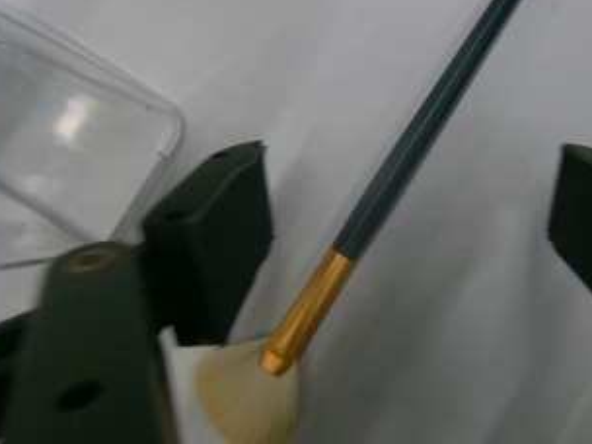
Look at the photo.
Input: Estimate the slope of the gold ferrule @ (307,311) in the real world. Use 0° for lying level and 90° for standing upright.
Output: 0°
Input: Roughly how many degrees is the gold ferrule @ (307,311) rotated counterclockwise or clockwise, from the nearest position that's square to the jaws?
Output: CW by 34°
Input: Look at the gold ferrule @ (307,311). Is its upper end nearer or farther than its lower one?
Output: Nearer
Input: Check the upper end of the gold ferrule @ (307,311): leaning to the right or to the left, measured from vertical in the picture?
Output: Right
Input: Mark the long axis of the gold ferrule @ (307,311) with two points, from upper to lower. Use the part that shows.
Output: (343,255) and (269,372)
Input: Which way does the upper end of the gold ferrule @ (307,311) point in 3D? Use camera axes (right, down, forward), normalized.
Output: (0.53, -0.84, -0.12)
